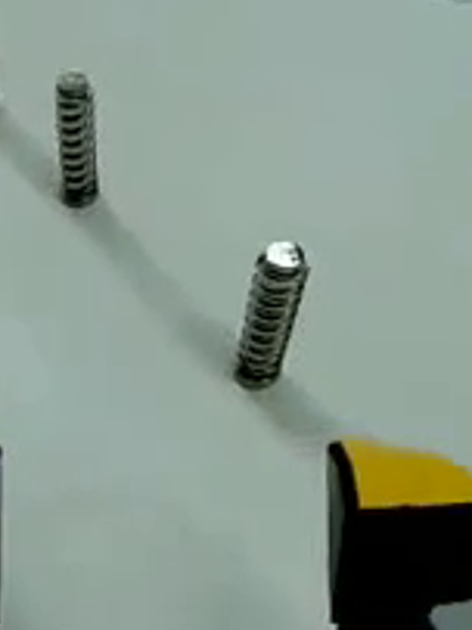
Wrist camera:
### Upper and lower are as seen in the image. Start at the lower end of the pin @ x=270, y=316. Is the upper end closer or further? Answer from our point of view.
Closer

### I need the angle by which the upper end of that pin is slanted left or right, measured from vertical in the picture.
14 degrees right

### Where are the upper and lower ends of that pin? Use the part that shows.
x=288, y=242 and x=251, y=389

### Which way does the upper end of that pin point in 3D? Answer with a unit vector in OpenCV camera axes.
(0.11, -0.63, -0.77)

